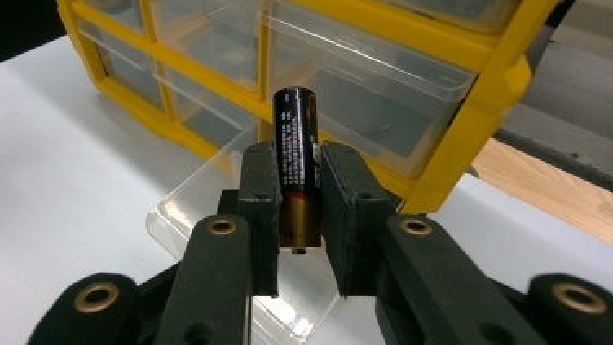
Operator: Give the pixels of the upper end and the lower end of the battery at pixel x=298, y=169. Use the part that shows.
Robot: x=292, y=88 and x=304, y=252
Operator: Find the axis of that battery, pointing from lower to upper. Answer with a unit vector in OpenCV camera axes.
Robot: (-0.07, -0.92, 0.37)
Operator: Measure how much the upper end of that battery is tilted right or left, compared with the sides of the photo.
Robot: 4° left.
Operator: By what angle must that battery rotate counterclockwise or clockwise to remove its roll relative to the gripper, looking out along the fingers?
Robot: Turn it 2° clockwise.
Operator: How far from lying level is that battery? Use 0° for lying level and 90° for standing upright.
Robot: 15°.
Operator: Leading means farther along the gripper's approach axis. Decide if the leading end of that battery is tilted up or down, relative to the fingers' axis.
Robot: Up.
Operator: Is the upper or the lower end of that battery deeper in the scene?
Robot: Upper.
